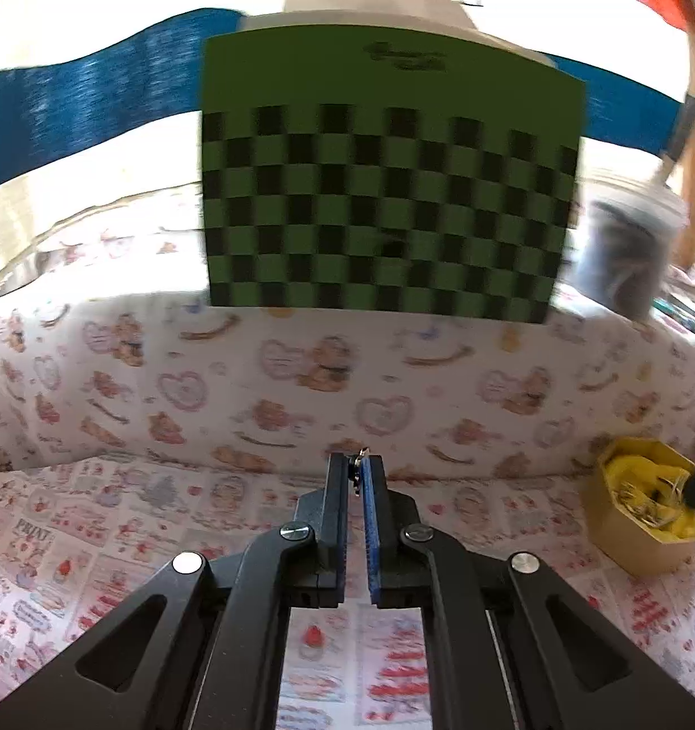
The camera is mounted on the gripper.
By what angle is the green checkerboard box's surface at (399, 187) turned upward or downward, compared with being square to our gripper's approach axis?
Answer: Downward by 20°
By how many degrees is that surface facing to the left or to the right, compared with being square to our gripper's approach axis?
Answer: To the left by 1°
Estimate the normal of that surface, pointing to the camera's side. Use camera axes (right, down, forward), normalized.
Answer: x=-0.01, y=0.55, z=-0.84
